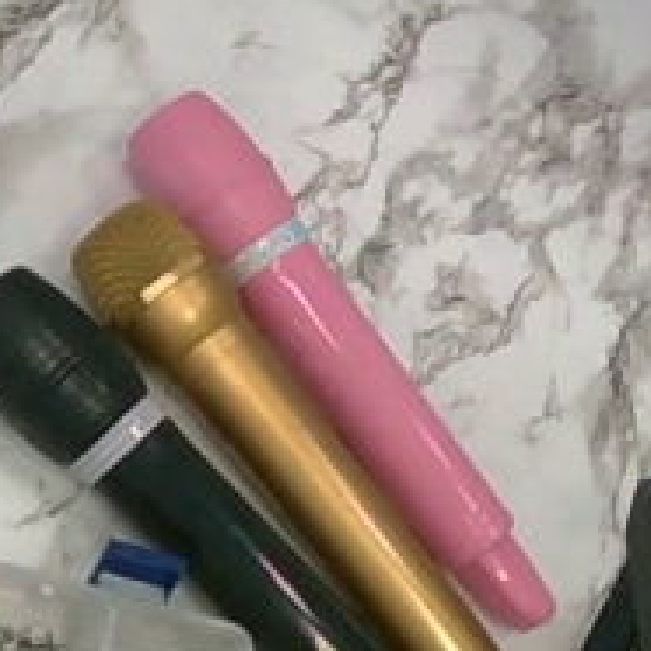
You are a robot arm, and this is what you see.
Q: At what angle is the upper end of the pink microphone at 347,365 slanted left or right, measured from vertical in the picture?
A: 35 degrees left
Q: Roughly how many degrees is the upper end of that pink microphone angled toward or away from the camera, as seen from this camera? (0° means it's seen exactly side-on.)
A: 3 degrees toward
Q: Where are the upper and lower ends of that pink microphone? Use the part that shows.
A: 164,105 and 533,629
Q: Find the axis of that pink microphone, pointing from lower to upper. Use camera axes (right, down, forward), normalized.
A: x=-0.58, y=-0.82, z=-0.01
